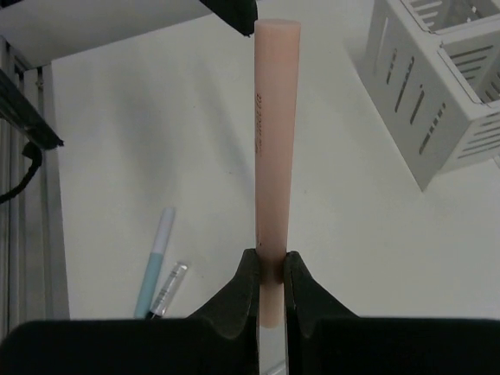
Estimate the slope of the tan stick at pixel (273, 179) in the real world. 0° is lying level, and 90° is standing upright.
59 deg
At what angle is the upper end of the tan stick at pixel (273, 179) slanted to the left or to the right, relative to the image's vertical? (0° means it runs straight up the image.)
to the right by 1 deg
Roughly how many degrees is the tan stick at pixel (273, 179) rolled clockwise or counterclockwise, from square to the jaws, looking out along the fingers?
clockwise by 2 deg
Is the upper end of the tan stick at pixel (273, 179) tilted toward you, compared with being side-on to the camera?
yes
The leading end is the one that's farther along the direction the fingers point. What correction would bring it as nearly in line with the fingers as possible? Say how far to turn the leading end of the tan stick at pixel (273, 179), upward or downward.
turn it downward by 75 deg
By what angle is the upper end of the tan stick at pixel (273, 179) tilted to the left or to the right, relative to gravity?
to the right by 12 deg
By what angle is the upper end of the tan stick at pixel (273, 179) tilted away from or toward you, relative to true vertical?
away from me by 30 deg
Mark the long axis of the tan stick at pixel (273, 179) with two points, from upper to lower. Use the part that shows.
(277, 20) and (269, 327)
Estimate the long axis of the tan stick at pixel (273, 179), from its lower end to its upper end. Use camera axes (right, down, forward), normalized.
[-0.01, -0.86, -0.50]
